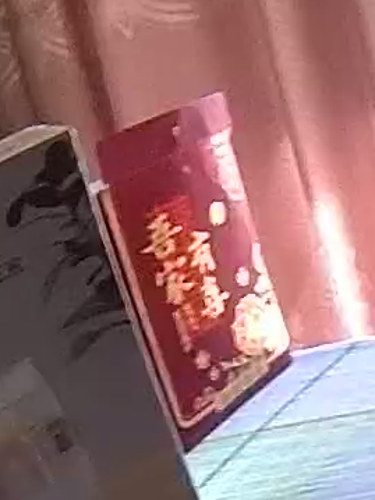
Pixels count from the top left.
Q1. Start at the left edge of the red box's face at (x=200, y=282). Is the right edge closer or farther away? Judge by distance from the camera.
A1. Farther away

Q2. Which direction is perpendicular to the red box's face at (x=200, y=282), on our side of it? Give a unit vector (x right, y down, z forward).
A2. (0.75, -0.15, -0.64)

